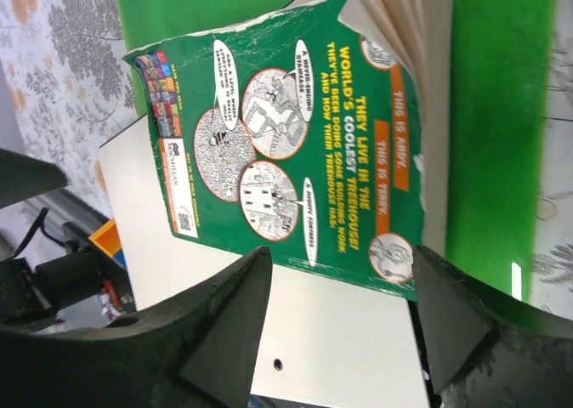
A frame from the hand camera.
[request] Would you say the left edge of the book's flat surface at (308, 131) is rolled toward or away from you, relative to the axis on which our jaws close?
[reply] Away from me.
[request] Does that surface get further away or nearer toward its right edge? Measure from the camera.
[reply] Nearer.
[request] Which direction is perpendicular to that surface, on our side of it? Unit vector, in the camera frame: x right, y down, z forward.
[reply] (-0.67, 0.24, -0.70)
